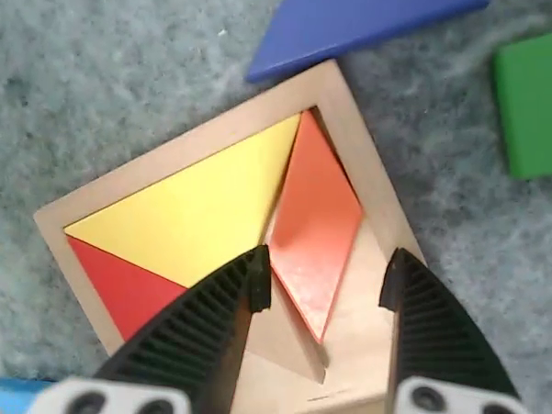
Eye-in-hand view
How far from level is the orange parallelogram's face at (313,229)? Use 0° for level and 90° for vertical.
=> 7°
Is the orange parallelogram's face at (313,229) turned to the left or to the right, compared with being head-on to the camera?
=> to the left
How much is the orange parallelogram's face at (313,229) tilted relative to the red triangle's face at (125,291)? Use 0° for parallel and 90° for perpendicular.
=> 4°
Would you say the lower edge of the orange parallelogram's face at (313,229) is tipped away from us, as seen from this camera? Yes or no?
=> yes
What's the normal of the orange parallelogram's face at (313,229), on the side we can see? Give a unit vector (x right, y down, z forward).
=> x=-0.22, y=0.31, z=-0.92
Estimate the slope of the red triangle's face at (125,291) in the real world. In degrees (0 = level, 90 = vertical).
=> 5°
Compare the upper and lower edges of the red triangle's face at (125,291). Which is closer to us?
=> the upper edge
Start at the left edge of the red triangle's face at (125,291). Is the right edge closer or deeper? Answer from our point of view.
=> closer
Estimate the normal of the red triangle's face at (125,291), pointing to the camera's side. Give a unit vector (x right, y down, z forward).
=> x=-0.26, y=0.25, z=-0.93
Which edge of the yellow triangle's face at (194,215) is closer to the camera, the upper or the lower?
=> the upper edge
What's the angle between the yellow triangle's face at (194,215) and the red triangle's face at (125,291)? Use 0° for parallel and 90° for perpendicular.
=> 1°
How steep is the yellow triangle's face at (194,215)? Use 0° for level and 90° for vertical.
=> 4°
